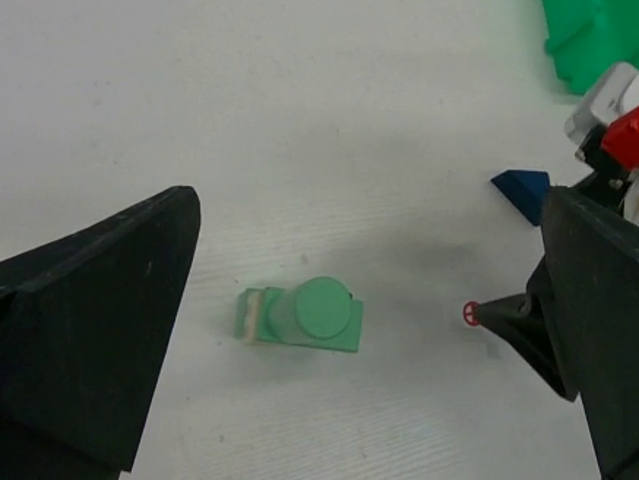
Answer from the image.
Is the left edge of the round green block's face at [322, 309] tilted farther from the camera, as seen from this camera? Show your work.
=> Normal (right, down, forward): (0.27, -0.14, -0.95)
Result: No.
